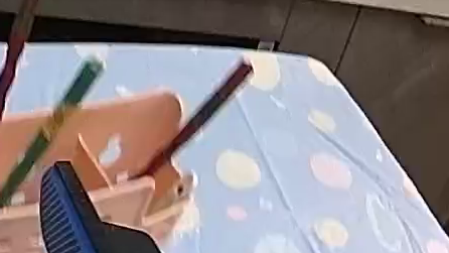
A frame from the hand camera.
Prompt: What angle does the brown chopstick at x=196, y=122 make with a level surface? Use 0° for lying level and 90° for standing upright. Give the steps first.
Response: Ends: upper x=250, y=63; lower x=139, y=180
Axis, lower to upper (right, down, forward): x=0.69, y=-0.68, z=-0.25
Up: x=0.32, y=-0.75, z=-0.58
Result: 61°

